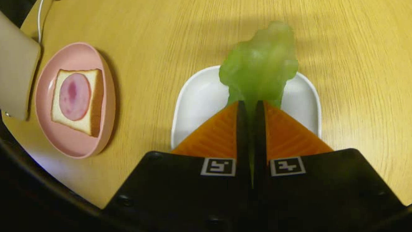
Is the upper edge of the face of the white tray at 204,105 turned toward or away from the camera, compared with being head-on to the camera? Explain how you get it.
Normal (right, down, forward): (-0.21, -0.13, -0.97)
Result: Away

